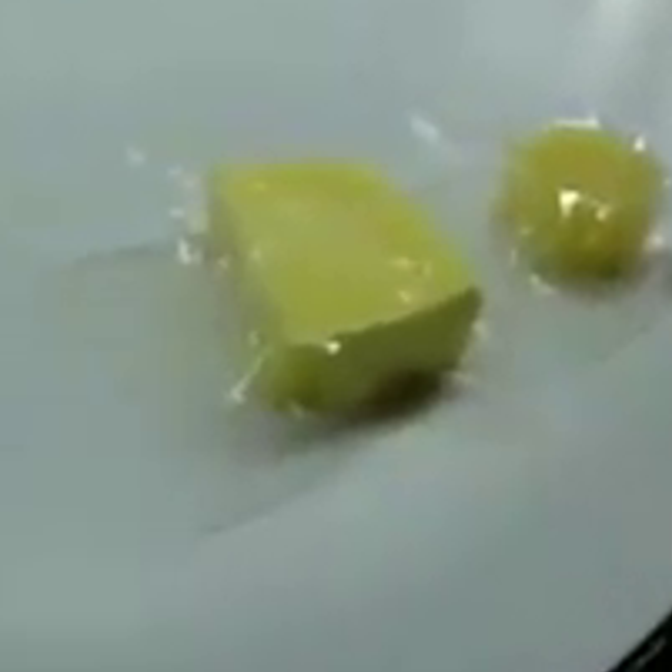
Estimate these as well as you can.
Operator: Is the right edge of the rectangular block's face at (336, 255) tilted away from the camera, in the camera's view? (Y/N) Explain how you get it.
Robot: Normal (right, down, forward): (0.22, -0.64, -0.73)
Result: Y
